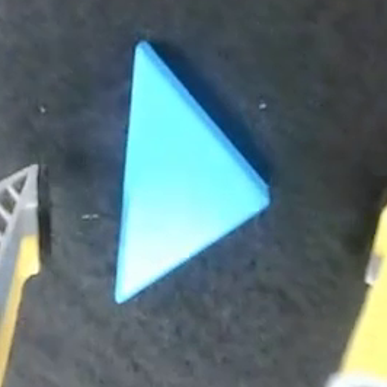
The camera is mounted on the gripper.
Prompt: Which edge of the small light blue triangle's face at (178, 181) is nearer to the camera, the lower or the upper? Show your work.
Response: Normal (right, down, forward): (-0.10, 0.38, -0.92)
Result: the upper edge

